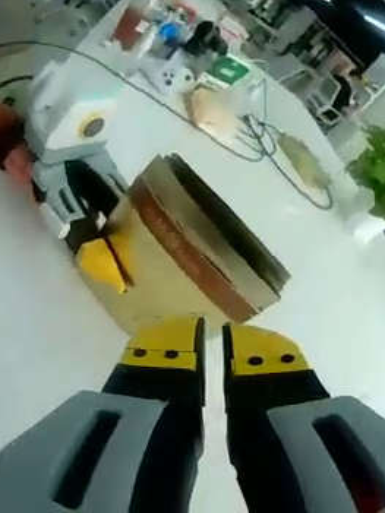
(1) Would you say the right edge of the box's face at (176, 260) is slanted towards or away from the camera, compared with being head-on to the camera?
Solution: Towards
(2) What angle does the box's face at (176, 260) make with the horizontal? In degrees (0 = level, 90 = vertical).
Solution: 90°
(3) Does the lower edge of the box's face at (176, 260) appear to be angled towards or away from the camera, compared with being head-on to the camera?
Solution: Away
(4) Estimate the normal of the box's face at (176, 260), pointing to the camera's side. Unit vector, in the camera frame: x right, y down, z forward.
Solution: [-0.52, 0.43, -0.74]
